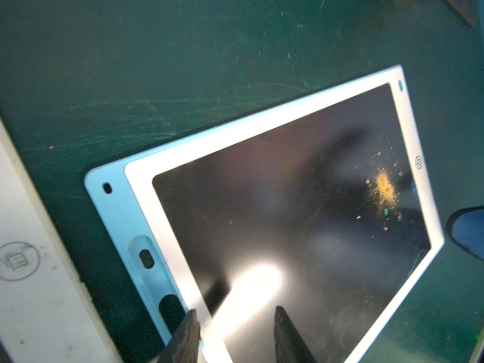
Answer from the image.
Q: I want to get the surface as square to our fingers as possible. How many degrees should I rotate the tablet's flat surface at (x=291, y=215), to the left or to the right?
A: turn it 29 deg left
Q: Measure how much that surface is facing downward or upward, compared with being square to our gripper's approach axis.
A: 28 deg up
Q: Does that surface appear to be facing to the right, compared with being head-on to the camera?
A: yes
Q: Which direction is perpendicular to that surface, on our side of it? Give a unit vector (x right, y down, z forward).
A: (0.47, -0.08, -0.88)
